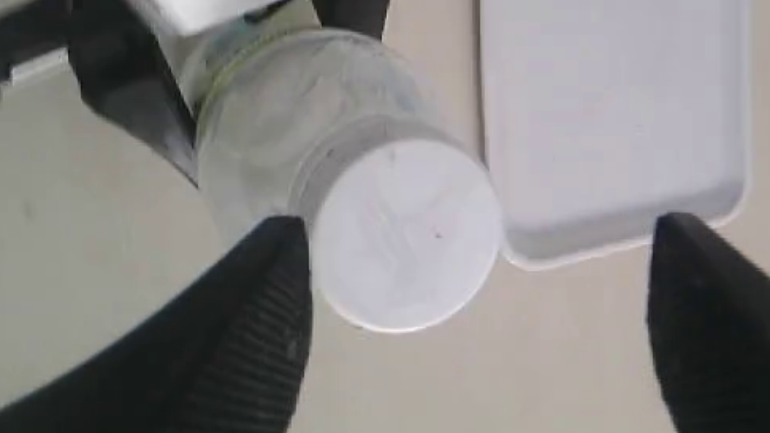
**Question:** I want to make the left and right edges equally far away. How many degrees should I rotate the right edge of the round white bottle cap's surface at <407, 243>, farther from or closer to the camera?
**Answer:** turn it 22° closer to the camera

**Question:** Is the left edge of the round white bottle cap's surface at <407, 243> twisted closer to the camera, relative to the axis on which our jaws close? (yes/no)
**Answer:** yes

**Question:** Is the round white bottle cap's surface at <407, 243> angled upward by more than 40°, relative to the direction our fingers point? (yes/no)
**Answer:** no

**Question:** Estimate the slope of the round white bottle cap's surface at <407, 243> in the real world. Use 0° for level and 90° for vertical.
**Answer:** 4°

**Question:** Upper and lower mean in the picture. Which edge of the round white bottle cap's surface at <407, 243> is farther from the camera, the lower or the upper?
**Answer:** lower

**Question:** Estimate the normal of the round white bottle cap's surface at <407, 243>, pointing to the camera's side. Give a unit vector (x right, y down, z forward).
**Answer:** [0.34, 0.19, -0.92]

